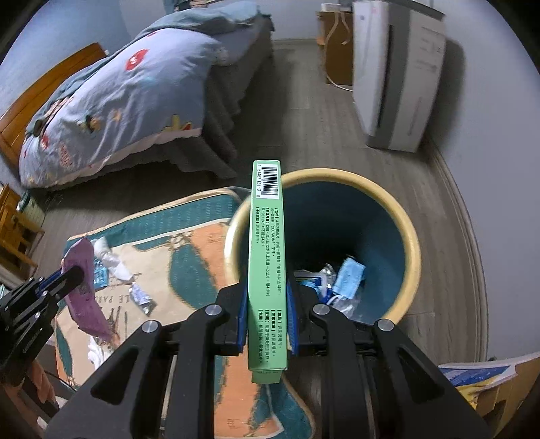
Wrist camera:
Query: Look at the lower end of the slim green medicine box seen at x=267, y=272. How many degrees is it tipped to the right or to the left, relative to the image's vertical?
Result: Right by 1 degree
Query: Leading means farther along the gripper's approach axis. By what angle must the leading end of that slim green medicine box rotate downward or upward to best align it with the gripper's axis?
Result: Turn it down by 45 degrees
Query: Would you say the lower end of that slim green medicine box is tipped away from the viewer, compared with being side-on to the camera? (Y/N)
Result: N
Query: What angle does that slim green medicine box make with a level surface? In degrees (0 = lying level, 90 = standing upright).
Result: 2 degrees
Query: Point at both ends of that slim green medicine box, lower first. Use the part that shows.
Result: x=268, y=383 and x=266, y=160
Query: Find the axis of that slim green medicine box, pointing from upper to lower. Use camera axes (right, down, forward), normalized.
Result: (0.01, 0.86, -0.50)
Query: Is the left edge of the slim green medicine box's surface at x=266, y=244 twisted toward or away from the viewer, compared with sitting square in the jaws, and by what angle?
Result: Toward by 3 degrees
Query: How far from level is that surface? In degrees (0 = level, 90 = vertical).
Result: 12 degrees
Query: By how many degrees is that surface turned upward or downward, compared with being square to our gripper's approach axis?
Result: Up by 45 degrees
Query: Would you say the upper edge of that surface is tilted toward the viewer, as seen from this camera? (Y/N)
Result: N
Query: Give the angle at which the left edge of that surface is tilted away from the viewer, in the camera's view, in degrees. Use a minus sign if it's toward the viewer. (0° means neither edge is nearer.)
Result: -4
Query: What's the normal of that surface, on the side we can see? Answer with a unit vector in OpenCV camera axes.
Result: (0.08, -0.51, -0.86)
